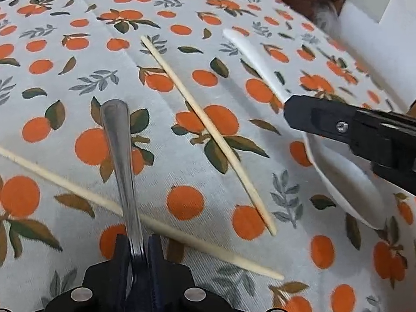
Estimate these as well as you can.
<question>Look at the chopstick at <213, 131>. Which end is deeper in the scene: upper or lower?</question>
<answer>Upper.</answer>
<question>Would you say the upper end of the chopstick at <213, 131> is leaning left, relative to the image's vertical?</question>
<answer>Yes.</answer>
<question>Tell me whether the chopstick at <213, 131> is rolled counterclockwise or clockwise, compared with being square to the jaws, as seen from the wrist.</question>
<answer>Counterclockwise.</answer>
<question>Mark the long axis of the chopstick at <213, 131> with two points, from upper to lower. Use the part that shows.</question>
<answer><141, 36> and <276, 233></answer>
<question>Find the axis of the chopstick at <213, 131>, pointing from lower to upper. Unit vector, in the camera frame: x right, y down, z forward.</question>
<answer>(-0.50, -0.78, 0.38)</answer>
